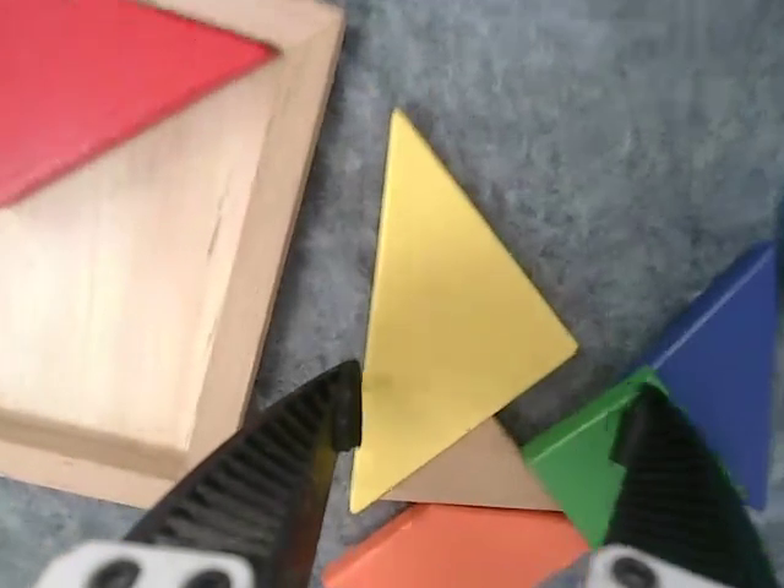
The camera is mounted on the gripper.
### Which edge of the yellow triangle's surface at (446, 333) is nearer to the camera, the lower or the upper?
the upper edge

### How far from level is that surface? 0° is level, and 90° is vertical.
2°

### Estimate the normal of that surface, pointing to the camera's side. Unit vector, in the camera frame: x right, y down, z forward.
[-0.01, 0.26, -0.97]

